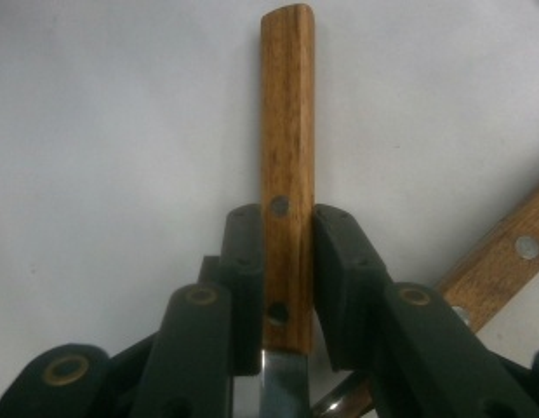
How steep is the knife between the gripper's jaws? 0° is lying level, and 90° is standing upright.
2 degrees

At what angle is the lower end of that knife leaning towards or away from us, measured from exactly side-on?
8 degrees towards

